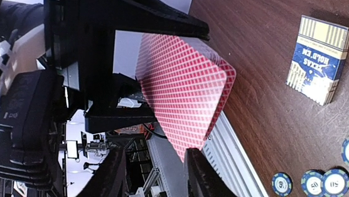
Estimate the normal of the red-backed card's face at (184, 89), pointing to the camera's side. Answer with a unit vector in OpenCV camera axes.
x=-0.87, y=0.08, z=-0.49
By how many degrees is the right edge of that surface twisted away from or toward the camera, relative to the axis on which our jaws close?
66 deg toward
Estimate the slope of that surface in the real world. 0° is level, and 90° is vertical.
7 deg
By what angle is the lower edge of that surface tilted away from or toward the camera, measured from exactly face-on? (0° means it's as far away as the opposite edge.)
8 deg away
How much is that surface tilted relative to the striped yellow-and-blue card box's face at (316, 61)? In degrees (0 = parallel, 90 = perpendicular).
6 deg
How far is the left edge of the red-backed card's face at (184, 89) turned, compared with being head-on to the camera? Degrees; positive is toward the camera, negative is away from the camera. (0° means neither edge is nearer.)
-58
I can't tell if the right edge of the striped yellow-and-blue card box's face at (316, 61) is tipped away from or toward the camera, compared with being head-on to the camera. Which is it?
toward
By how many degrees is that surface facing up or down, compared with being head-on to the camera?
3 deg down
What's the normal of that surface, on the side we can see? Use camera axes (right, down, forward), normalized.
x=-0.92, y=0.09, z=-0.39
